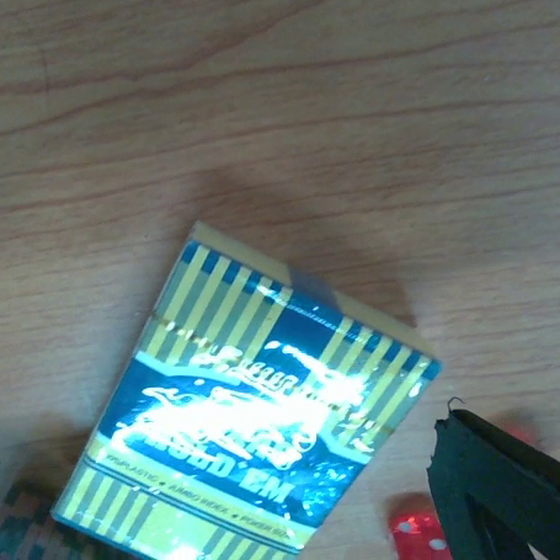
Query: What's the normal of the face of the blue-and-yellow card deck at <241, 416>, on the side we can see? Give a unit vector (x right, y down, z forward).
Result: (0.07, 0.33, -0.94)
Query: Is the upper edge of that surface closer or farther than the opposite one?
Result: Closer
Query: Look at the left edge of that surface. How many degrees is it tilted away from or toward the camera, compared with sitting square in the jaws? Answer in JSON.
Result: {"direction": "away", "degrees": 4}
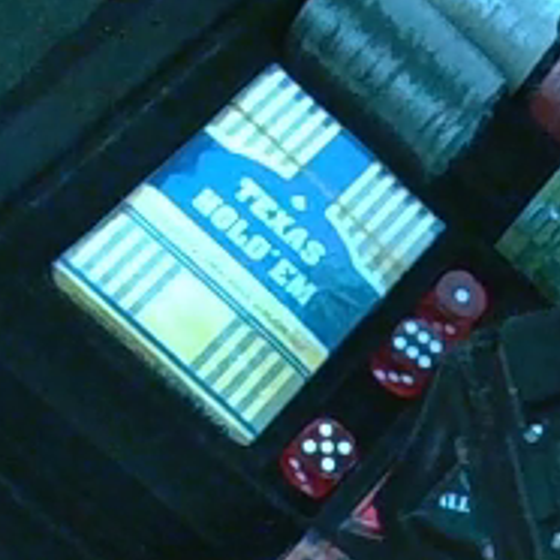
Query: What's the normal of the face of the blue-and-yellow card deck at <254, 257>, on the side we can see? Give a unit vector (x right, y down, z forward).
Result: (0.29, -0.44, -0.85)
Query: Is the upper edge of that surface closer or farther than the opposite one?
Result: Farther
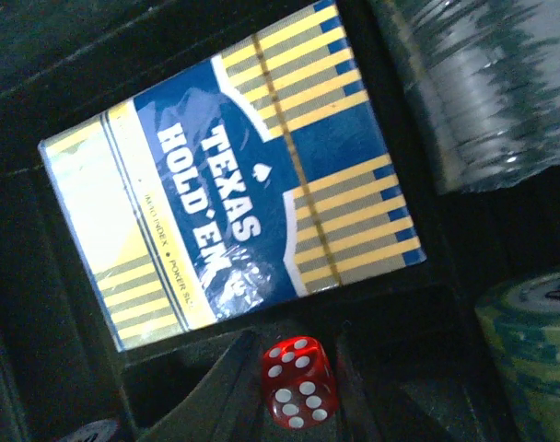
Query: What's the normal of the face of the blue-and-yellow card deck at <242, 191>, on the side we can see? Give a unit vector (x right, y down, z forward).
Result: (-0.25, 0.11, -0.96)
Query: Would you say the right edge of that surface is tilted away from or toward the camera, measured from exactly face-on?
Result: Toward
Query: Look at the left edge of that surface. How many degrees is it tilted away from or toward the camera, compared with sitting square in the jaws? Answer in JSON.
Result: {"direction": "away", "degrees": 11}
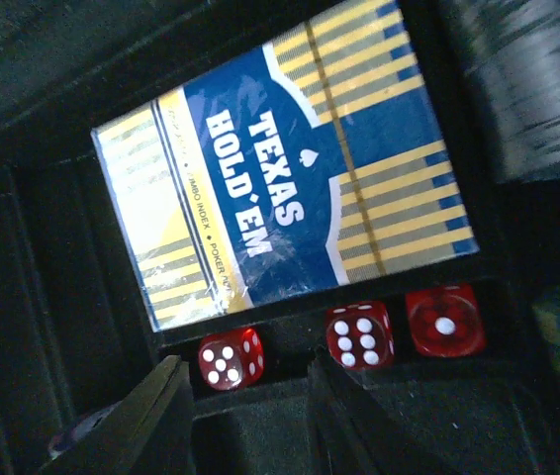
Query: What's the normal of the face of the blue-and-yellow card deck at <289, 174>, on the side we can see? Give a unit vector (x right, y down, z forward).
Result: (-0.26, 0.12, -0.96)
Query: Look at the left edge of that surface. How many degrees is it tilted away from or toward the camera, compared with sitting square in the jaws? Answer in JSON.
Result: {"direction": "away", "degrees": 19}
